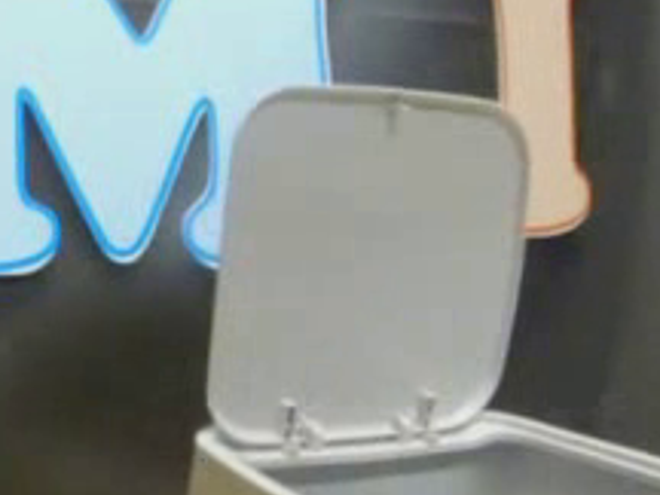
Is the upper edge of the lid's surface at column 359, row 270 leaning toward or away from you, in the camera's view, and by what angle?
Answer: Toward by 8 deg
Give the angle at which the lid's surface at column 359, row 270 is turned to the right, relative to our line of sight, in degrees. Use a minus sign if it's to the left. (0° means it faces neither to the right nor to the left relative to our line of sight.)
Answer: 34
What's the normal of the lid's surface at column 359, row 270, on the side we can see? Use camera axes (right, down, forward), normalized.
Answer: (0.53, 0.09, -0.84)
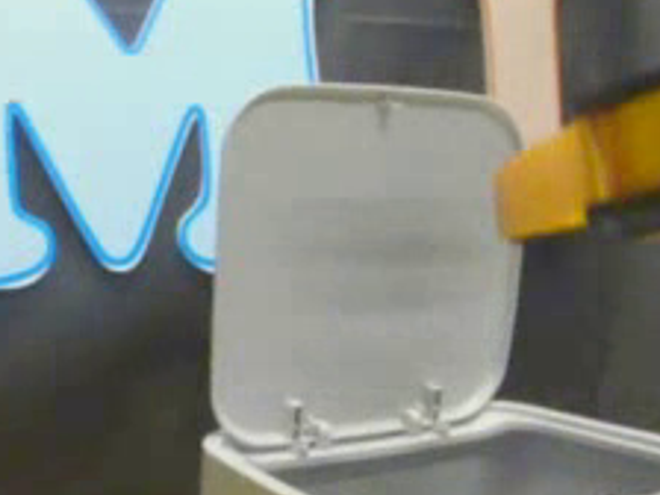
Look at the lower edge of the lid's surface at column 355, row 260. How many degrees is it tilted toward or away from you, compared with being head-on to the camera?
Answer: Away by 6 deg
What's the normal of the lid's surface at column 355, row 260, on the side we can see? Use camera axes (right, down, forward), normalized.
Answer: (0.54, 0.07, -0.84)
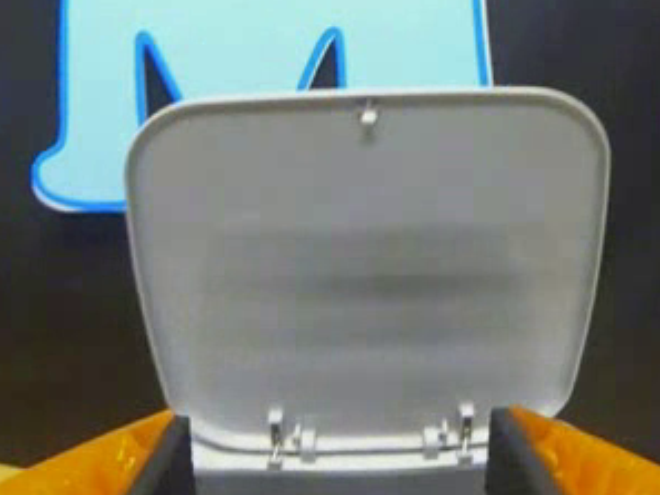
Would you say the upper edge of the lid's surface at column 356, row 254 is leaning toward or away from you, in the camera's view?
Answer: Toward
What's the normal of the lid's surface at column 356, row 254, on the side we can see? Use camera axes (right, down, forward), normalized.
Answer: (-0.01, 0.48, -0.88)
